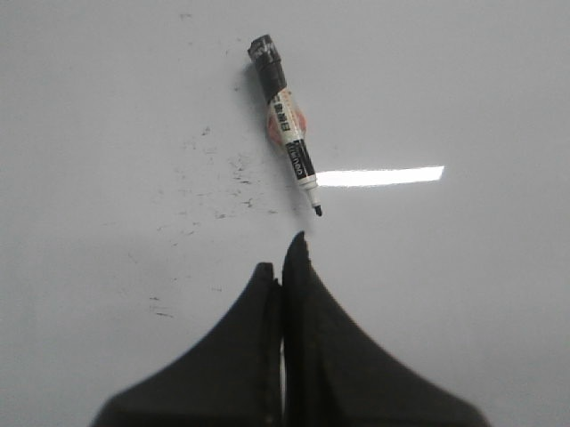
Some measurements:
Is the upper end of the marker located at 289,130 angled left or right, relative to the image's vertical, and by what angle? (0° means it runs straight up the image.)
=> left by 18°
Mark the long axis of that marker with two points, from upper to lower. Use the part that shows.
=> 258,37 and 317,216
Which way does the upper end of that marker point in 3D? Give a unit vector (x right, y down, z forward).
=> [-0.31, -0.95, -0.04]
